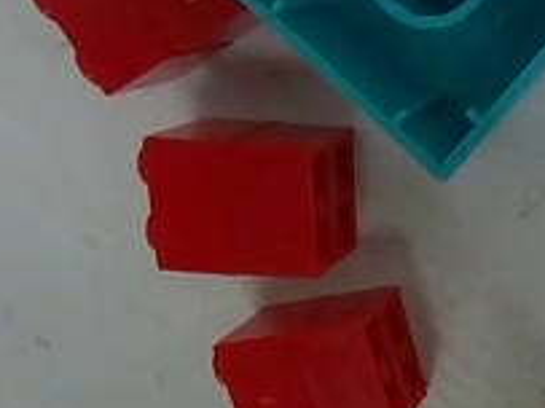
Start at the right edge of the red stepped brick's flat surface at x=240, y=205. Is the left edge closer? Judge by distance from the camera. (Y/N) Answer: N
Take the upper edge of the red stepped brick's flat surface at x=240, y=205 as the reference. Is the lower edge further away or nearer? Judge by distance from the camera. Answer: Further away.
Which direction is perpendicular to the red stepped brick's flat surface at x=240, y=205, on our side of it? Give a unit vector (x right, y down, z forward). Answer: (-0.37, 0.25, -0.90)
